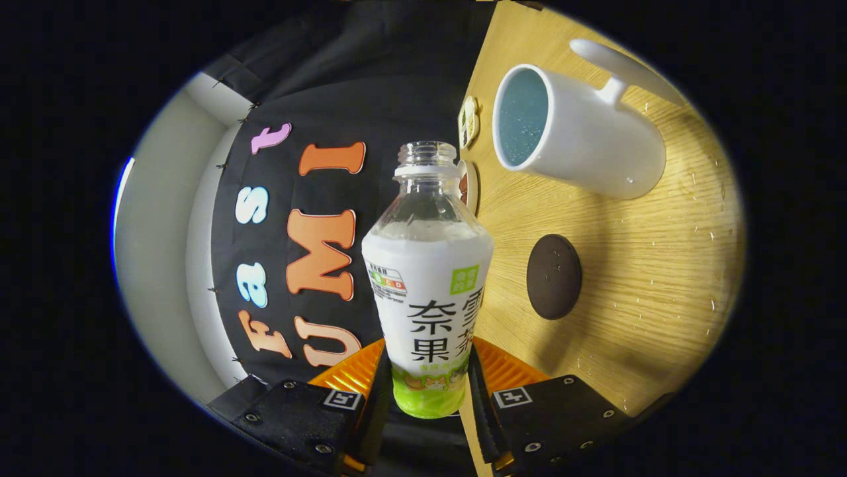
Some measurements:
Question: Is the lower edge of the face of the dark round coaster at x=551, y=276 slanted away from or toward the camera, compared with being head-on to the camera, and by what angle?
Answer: Toward by 4°.

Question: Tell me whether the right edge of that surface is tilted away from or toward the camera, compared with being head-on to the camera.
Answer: Toward.

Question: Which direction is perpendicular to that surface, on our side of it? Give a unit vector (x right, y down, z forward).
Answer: x=-0.99, y=-0.10, z=-0.04

